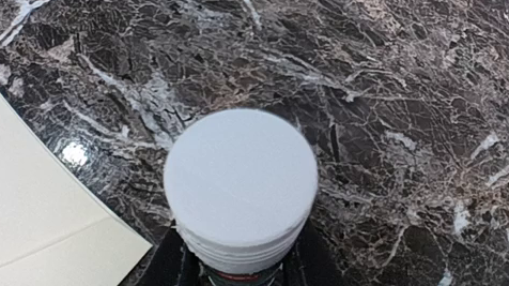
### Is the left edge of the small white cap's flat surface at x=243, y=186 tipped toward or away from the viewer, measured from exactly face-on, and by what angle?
3° toward the viewer

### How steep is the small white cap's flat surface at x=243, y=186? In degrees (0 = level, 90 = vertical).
3°

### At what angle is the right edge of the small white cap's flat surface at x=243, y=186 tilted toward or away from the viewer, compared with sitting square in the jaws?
3° away from the viewer

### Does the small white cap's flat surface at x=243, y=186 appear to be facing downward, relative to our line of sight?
No

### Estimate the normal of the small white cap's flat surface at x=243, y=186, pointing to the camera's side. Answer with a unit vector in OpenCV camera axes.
[0.07, -0.30, -0.95]

